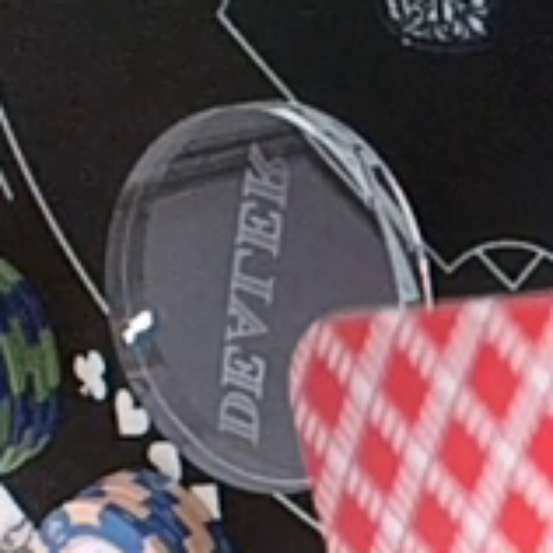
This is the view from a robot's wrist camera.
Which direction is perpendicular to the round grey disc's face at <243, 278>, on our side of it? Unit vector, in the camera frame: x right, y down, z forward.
[-0.56, 0.20, -0.81]
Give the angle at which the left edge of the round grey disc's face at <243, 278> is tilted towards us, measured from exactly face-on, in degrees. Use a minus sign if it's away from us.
-36
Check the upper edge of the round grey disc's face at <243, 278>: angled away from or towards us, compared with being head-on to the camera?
towards us
